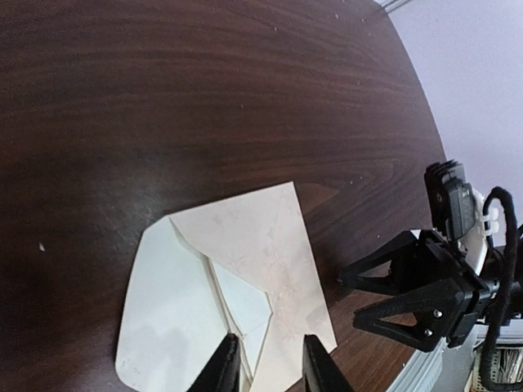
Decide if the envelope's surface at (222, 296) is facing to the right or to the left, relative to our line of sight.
To the right
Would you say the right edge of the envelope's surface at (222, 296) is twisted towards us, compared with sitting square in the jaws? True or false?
False
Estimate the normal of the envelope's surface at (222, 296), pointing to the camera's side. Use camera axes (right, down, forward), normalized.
(0.57, -0.19, -0.80)
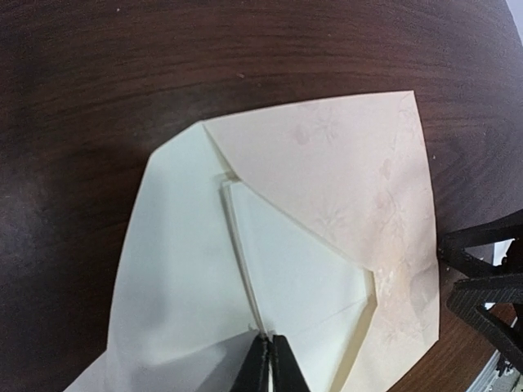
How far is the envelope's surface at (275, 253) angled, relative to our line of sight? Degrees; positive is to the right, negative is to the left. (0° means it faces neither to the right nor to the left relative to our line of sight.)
26
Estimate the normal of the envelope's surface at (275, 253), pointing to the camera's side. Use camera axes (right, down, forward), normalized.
(0.39, 0.02, -0.92)
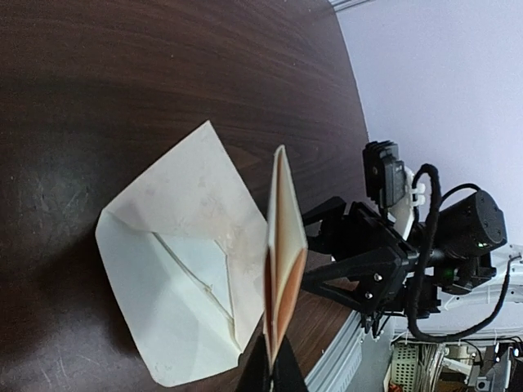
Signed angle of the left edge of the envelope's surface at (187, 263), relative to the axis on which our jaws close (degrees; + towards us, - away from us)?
55
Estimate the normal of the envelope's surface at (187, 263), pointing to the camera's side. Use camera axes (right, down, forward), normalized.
(0.79, -0.12, -0.60)
